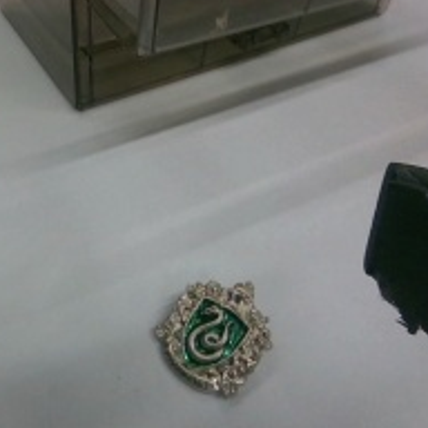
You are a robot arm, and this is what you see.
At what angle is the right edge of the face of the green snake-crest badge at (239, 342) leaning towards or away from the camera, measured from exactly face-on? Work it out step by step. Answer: Normal (right, down, forward): [-0.09, -0.35, -0.93]
Result: 2 degrees towards
